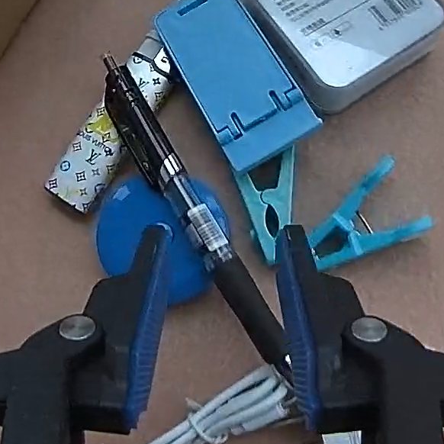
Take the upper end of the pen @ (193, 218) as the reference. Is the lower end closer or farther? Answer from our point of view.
Closer.

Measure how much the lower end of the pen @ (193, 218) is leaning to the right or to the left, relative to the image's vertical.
Right by 32 degrees.

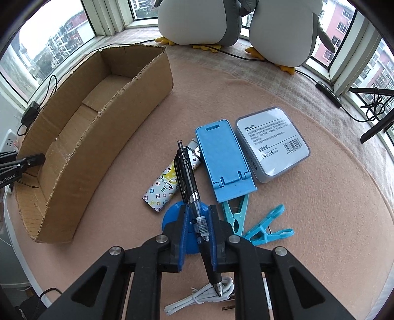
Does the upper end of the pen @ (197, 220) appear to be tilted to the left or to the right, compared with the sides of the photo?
Left.

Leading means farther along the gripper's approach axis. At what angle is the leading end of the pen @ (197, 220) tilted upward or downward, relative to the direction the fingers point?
Up by 54 degrees.

